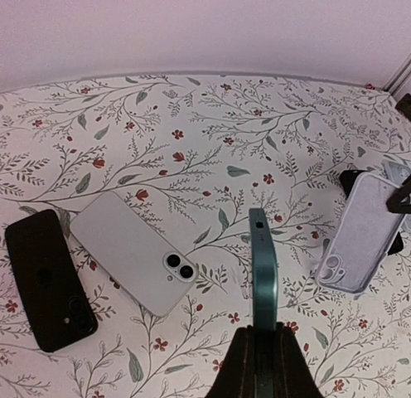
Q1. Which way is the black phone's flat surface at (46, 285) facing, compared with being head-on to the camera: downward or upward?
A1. Up

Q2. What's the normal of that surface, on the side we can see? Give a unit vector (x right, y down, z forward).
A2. (0.18, -0.48, -0.86)

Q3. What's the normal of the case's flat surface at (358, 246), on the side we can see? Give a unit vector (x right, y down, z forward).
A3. (-0.16, 0.23, -0.96)

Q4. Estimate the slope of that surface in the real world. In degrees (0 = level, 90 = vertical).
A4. 47°

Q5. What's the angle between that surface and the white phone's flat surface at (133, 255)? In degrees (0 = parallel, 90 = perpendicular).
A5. 46°

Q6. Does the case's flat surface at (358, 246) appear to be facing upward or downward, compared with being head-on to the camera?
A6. Down

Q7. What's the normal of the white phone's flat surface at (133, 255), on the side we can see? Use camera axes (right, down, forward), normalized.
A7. (0.16, -0.48, -0.86)

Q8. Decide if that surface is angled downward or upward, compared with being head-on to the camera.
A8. Up

